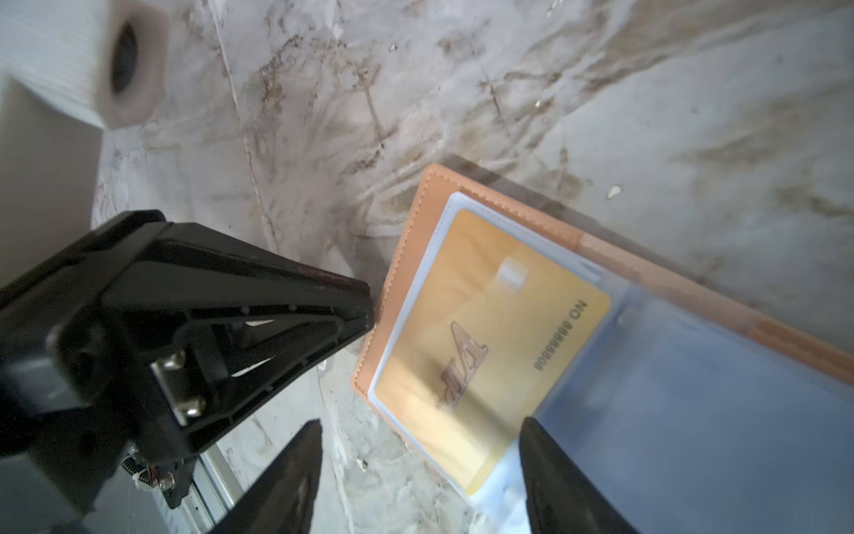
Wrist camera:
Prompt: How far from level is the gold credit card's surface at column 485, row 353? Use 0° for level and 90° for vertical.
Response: 0 degrees

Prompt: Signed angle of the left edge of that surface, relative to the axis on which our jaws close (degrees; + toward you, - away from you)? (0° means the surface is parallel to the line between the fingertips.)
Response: -31

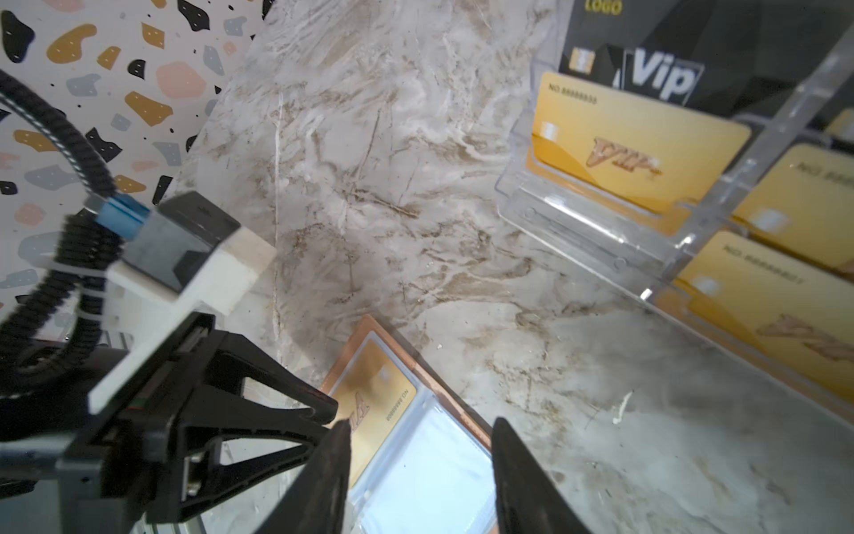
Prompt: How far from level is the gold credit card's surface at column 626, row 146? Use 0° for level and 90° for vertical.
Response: 59 degrees

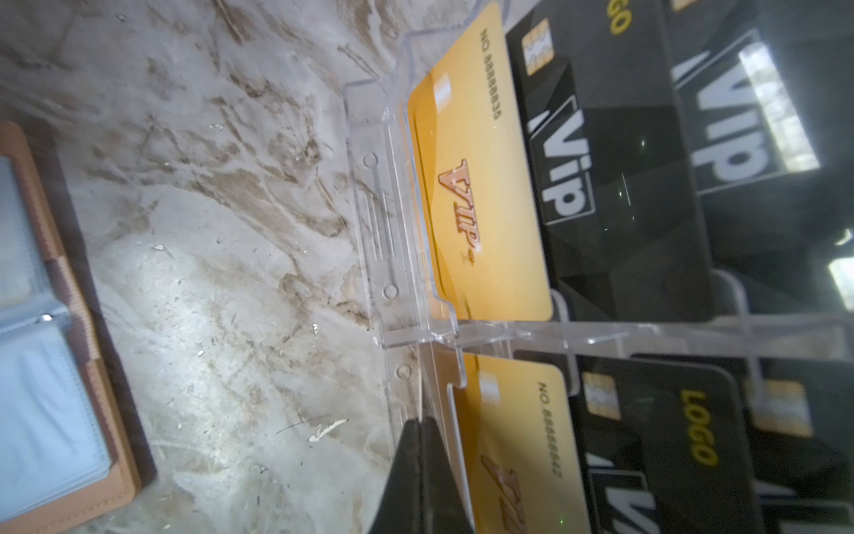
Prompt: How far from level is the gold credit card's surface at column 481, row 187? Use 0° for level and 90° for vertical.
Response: 56 degrees

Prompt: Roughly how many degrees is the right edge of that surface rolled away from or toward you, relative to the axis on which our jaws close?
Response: toward me by 49 degrees

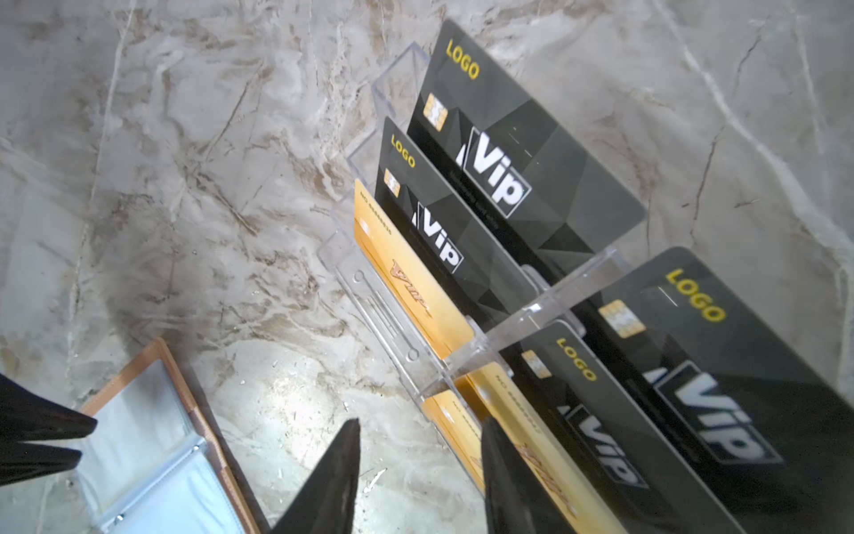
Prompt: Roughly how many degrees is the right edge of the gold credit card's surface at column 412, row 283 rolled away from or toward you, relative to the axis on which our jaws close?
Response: toward me by 49 degrees

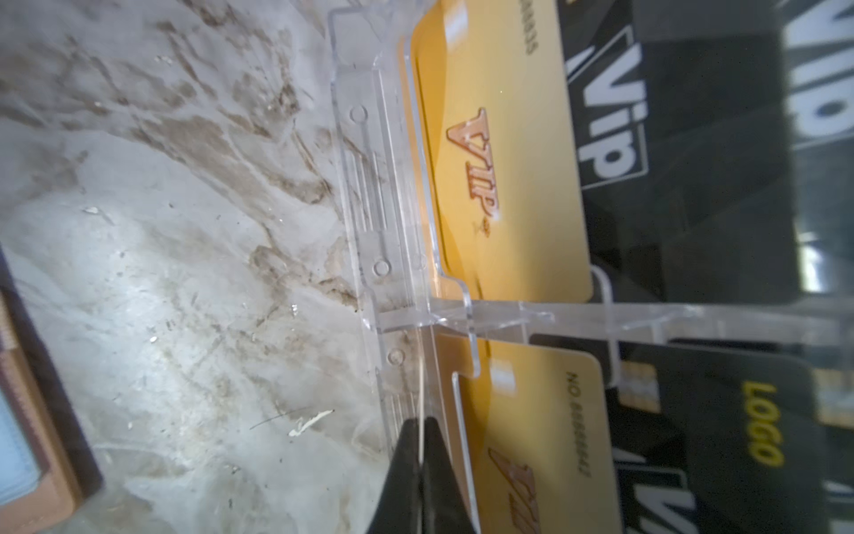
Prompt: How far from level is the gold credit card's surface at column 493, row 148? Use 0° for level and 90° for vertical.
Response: 55 degrees

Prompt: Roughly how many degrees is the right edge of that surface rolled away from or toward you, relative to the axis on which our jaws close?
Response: toward me by 43 degrees

